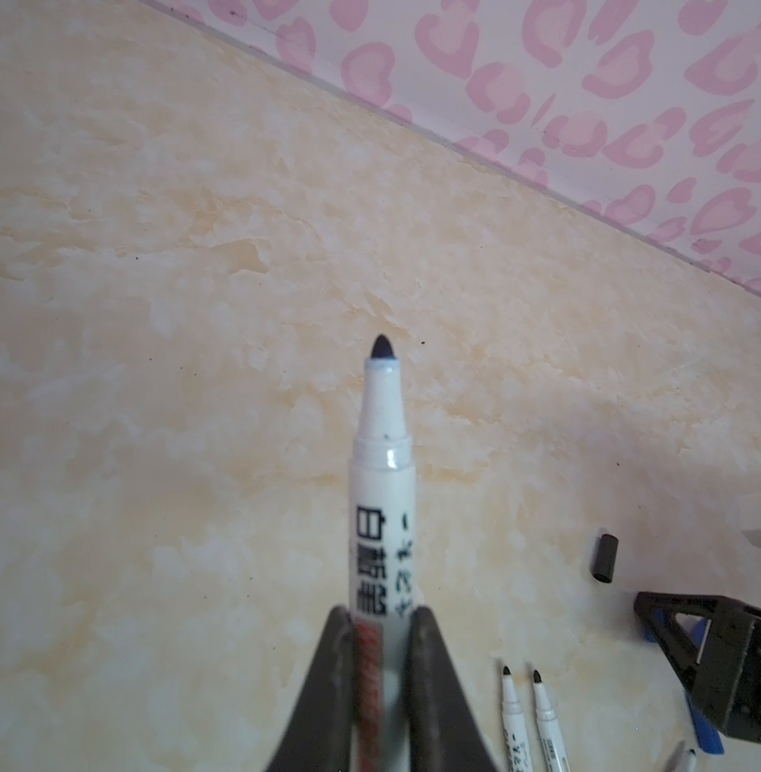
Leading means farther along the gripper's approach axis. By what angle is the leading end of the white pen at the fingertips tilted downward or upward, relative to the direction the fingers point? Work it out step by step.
Ends: upper (x=382, y=335); lower (x=381, y=771)
Axis, lower to upper (right, down, forward): x=0.00, y=-1.00, z=-0.02
Fingers: x=-0.02, y=-0.45, z=0.89
Result: Up by 64 deg.
